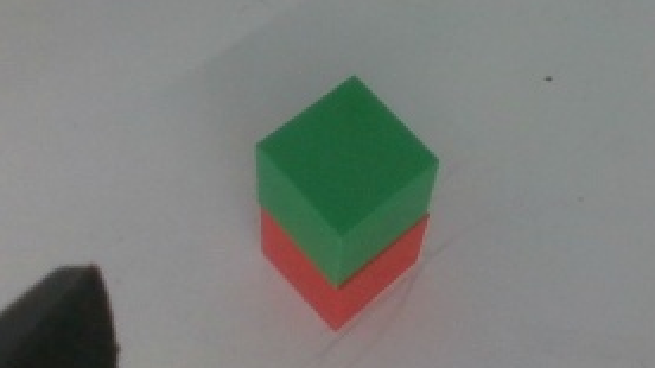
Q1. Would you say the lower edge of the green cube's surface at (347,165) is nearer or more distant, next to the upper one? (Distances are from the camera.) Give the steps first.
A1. Normal (right, down, forward): [0.03, -0.36, -0.93]
Result: Nearer

